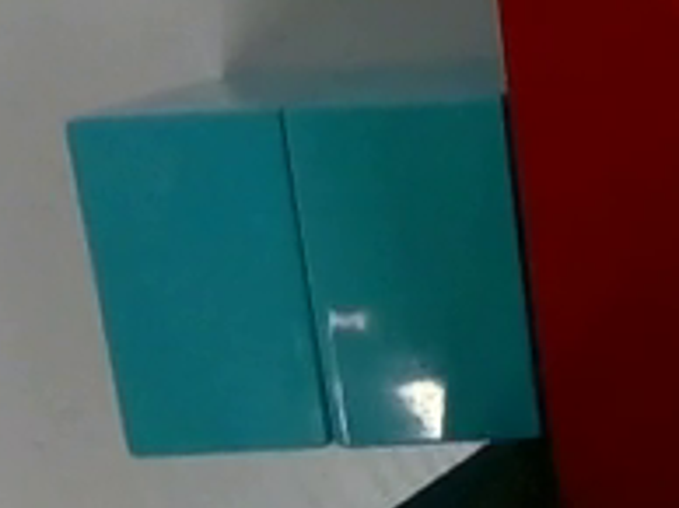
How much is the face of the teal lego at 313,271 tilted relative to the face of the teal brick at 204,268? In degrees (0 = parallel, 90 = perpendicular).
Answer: 0°
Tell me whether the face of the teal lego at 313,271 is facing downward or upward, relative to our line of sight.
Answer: Down
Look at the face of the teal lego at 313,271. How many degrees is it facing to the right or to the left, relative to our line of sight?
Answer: 22° left
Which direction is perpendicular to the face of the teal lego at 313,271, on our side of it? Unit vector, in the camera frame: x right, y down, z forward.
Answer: x=-0.35, y=0.22, z=-0.91
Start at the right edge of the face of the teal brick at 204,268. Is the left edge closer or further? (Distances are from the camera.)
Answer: Further
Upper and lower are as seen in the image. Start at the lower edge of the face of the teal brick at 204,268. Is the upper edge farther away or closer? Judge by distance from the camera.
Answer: Closer
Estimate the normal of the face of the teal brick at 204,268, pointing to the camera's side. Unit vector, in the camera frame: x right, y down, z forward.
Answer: x=-0.36, y=0.22, z=-0.91
